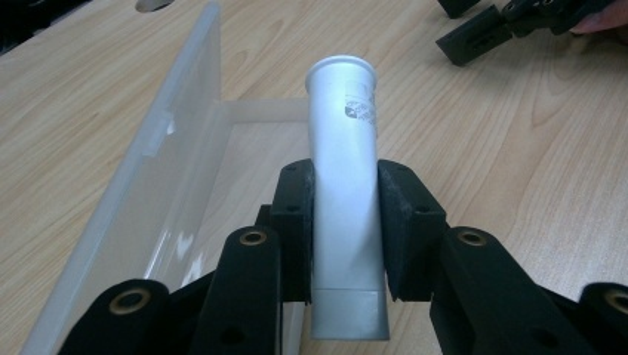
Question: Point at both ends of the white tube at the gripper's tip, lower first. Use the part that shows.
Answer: (350,339) and (341,56)

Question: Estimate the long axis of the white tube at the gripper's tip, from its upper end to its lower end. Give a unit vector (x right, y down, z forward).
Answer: [0.00, 0.94, -0.34]

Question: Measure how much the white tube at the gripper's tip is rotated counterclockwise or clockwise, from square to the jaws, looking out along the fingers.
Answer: 0 deg.

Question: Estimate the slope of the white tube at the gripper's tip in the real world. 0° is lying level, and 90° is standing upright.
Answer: 13 deg.

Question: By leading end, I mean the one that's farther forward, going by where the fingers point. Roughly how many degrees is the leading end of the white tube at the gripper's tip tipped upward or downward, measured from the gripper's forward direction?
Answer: 53 deg up.

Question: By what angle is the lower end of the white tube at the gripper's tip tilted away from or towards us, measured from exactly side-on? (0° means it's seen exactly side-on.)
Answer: 20 deg towards.

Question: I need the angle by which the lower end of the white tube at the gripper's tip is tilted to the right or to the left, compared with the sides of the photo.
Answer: 2 deg right.

